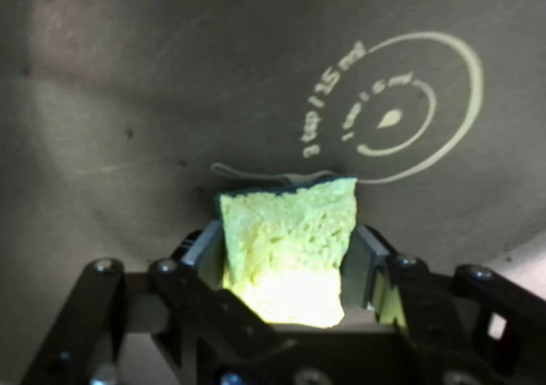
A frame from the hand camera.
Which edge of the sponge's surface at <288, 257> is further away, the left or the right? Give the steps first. Normal (right, down, forward): (0.22, 0.15, -0.96)
Result: the right edge
